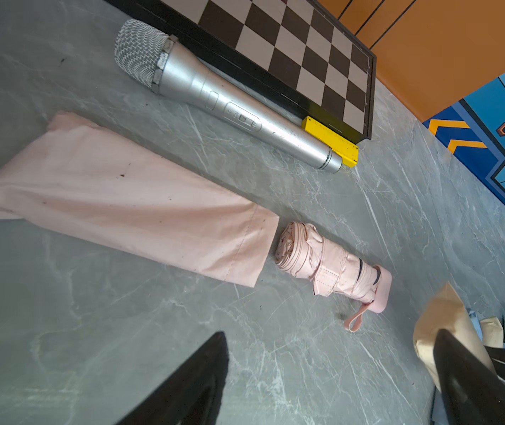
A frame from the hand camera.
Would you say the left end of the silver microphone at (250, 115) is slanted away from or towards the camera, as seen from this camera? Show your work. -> Ends: left (116, 38); right (340, 167)
Axis, right to left (right, down, forward): [-0.90, -0.30, -0.32]
Result: Towards
